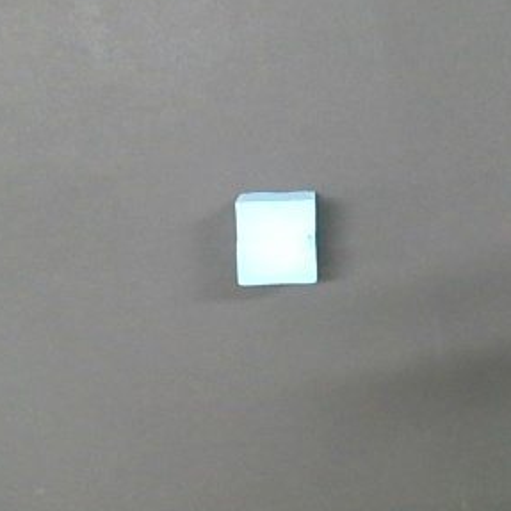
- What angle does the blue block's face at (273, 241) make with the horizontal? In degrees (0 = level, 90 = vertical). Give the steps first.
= Normal (right, down, forward): (-0.07, 0.14, -0.99)
Up: (-0.08, 0.17, -0.98)
Result: 2°
